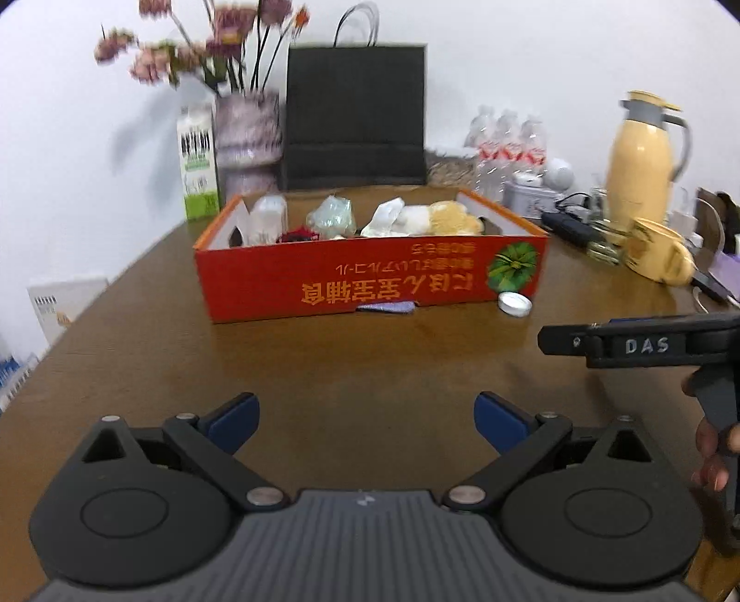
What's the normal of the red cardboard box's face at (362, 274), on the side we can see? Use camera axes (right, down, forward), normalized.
(0.18, 0.54, -0.82)

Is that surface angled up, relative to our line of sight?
No

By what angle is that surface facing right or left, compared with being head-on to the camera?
Right by 10°

